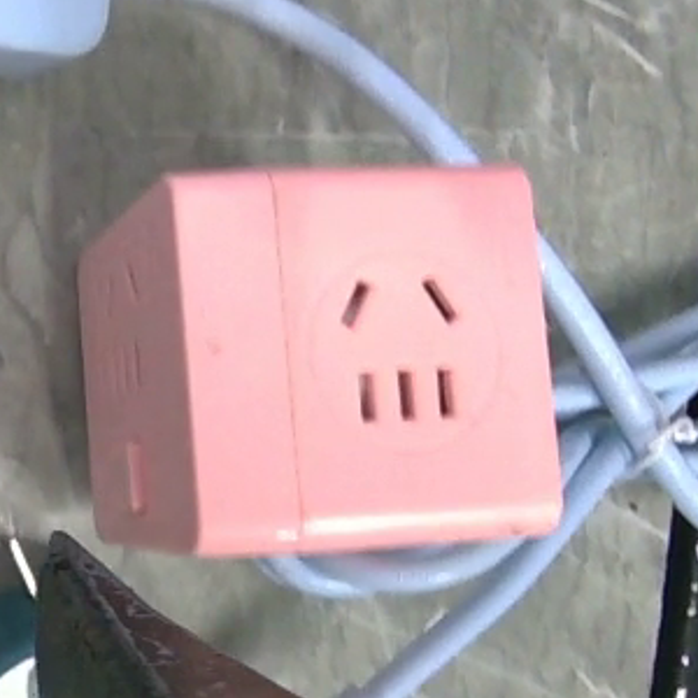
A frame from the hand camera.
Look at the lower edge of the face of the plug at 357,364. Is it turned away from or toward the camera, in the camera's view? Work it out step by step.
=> Normal (right, down, forward): (0.47, -0.15, -0.87)
Result: Toward the camera.
